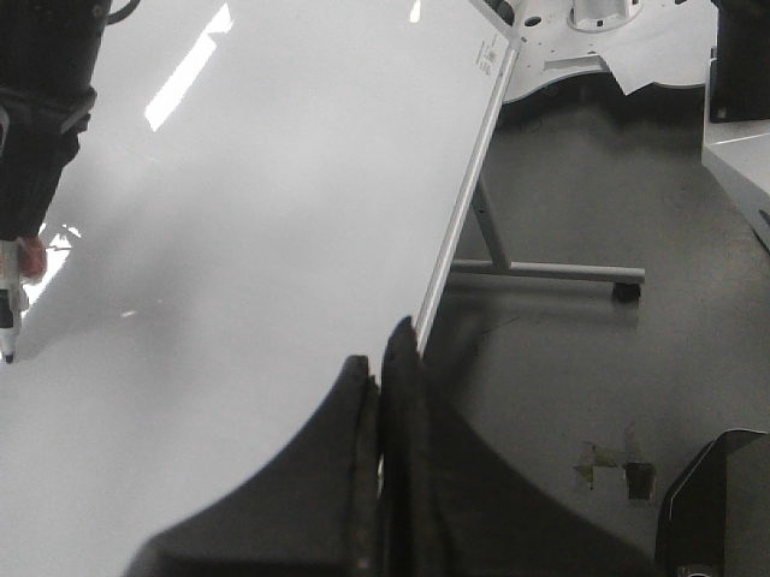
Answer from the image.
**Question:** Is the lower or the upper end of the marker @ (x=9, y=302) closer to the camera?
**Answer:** Upper.

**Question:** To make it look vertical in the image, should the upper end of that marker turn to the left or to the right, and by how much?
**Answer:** 0 deg.

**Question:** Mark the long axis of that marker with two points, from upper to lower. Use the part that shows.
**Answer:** (x=9, y=241) and (x=9, y=363)

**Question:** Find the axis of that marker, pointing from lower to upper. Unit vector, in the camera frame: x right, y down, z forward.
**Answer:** [0.31, -0.80, -0.52]

